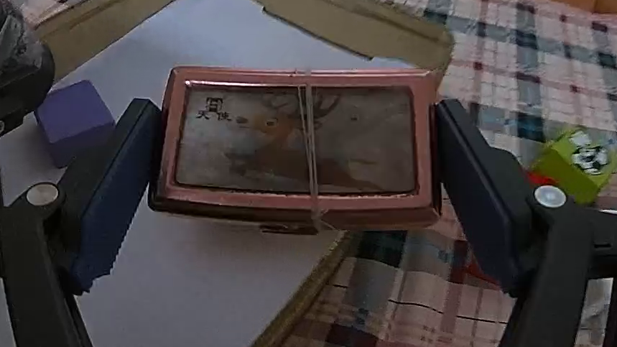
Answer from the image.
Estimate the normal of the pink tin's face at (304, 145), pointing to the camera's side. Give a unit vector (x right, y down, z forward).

x=-0.05, y=-0.23, z=-0.97

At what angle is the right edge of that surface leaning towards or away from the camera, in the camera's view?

4° towards

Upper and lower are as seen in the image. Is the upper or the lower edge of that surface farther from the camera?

upper

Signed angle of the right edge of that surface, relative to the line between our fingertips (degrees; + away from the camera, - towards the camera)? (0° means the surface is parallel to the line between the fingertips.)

-5

